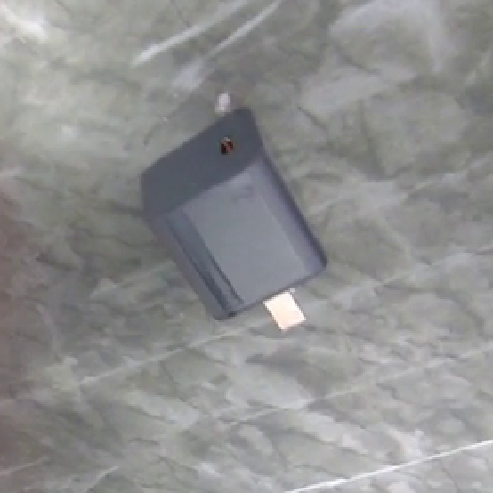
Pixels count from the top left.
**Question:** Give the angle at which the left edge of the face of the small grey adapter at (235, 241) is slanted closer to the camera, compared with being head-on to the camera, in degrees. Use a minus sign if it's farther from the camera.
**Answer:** 9

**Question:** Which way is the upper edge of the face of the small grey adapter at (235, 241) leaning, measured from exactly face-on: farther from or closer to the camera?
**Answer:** closer

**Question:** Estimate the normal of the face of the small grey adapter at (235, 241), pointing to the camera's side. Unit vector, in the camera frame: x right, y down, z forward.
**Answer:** x=0.15, y=0.49, z=-0.86

